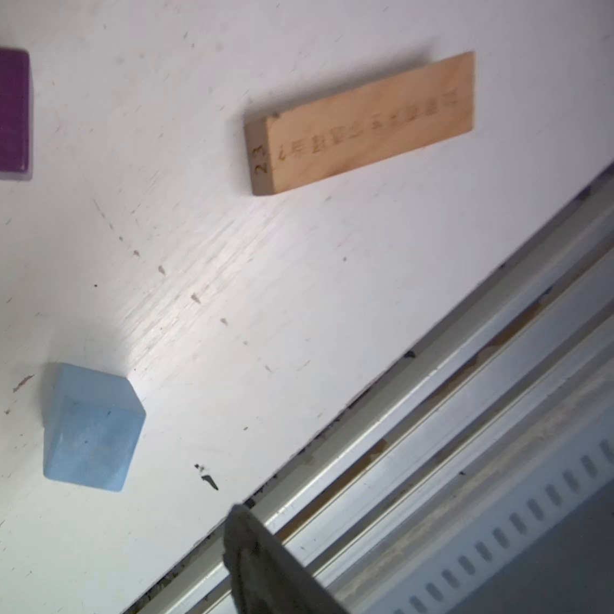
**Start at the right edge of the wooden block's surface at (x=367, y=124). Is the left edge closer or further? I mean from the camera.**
closer

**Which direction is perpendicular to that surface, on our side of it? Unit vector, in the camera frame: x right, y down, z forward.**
x=0.57, y=0.26, z=-0.78

